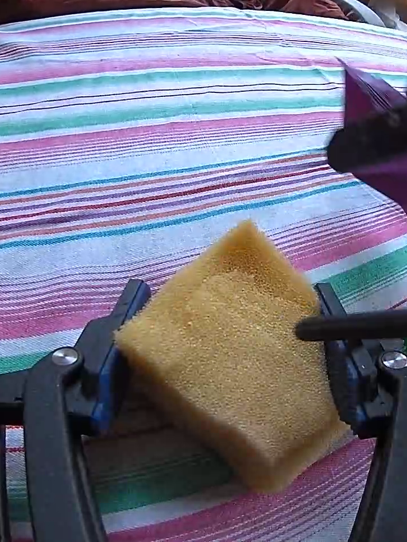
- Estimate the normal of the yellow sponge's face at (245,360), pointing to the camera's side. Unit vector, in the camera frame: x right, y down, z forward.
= [0.15, -0.40, -0.90]
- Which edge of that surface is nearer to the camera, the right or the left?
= the left edge
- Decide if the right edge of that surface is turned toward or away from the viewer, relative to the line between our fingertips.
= away from the viewer
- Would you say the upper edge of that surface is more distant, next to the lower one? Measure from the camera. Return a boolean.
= true
